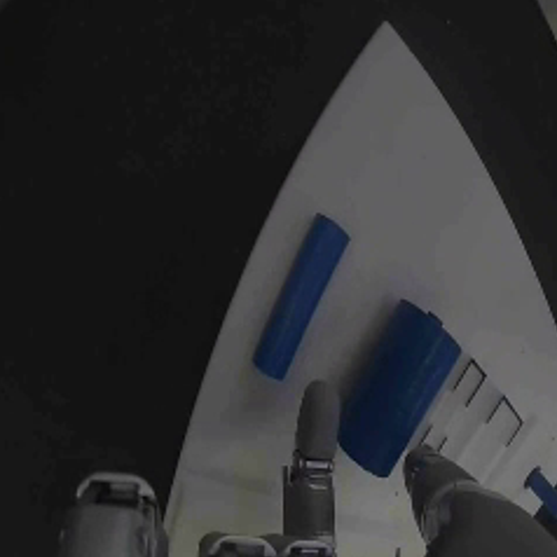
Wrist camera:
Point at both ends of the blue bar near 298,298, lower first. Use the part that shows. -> 265,373 and 335,224
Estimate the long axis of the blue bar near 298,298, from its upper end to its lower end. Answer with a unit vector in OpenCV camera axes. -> [-0.48, 0.88, 0.02]
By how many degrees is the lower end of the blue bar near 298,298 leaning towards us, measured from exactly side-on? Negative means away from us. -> -2
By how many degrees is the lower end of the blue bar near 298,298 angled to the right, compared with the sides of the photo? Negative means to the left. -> -25
